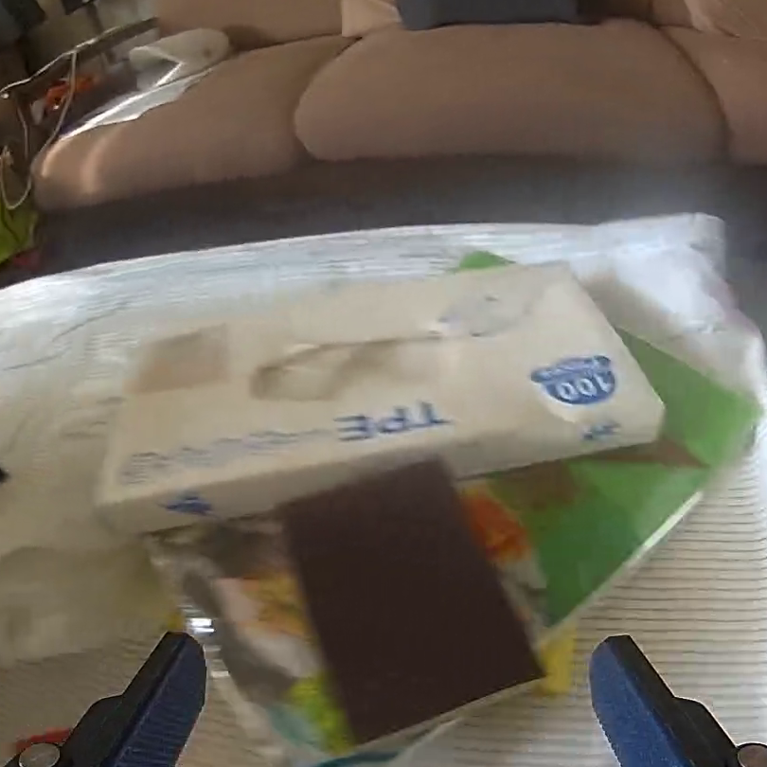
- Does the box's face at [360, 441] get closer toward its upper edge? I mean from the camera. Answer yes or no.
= No
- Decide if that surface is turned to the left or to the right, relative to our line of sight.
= Left
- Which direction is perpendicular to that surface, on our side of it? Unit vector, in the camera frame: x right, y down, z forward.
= (-0.09, -0.76, -0.64)
